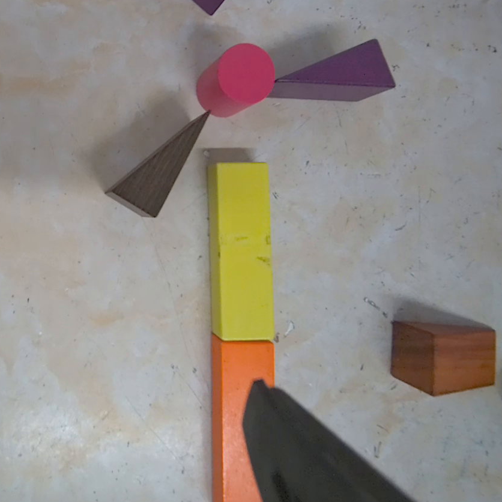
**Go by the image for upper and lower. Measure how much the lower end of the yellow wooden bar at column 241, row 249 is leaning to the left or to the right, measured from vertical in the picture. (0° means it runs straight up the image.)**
3 degrees to the right

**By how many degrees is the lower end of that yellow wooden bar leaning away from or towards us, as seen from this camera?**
7 degrees away from us

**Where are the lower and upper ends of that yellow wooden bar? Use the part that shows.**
column 246, row 342 and column 235, row 162

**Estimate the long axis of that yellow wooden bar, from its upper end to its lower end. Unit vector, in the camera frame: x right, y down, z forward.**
[0.02, 0.99, 0.11]

